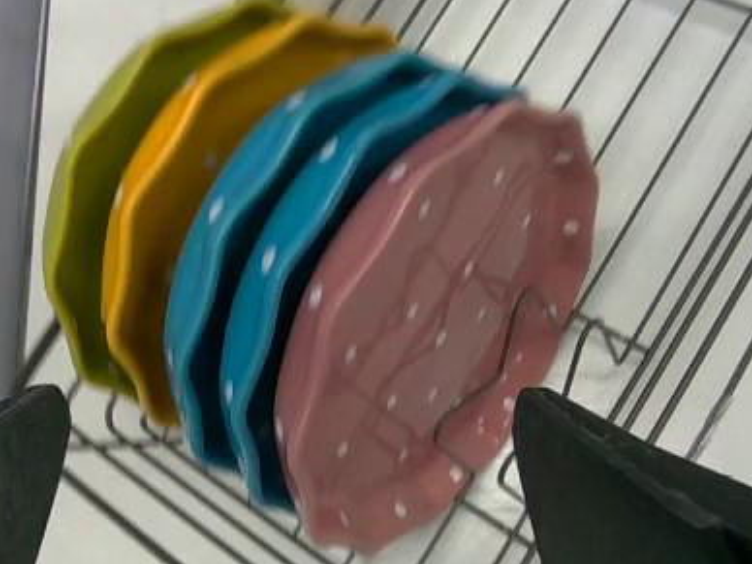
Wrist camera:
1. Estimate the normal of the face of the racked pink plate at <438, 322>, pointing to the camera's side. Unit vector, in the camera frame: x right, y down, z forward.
(0.75, 0.37, -0.55)
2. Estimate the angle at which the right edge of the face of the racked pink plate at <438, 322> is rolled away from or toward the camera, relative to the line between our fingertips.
away by 45°
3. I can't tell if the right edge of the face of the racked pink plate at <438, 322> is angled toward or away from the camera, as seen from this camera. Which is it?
away
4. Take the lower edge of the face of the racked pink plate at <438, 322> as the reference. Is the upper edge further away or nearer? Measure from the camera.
nearer
